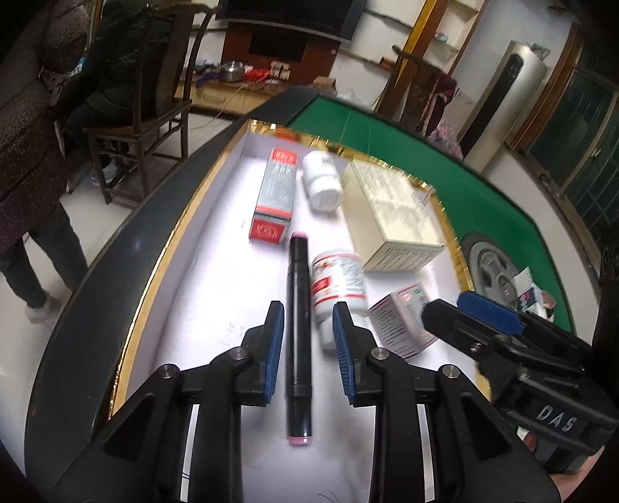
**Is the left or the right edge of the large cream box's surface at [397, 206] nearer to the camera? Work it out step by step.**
Normal (right, down, forward): [0.31, -0.55, -0.78]
Result: the left edge

